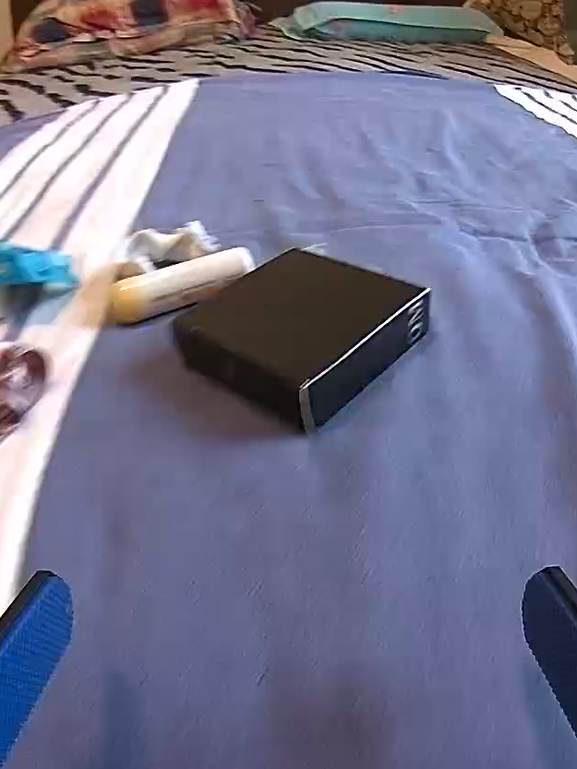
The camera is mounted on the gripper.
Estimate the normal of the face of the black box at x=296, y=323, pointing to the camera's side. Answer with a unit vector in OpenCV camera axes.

[-0.13, -0.76, -0.64]

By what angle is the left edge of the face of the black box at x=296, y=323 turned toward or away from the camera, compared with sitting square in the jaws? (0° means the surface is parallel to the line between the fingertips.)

away from the camera by 7 degrees

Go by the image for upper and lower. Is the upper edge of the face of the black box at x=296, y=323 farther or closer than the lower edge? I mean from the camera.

farther

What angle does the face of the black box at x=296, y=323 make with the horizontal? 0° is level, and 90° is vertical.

5 degrees

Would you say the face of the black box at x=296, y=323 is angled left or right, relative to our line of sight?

left

